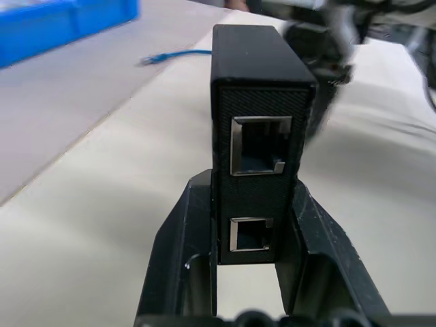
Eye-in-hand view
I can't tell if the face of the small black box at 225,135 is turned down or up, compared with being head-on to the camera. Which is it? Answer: Down
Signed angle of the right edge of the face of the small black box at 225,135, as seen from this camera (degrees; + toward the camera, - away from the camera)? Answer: -4
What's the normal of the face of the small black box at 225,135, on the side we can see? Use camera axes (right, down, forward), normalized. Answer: x=0.04, y=0.40, z=-0.92
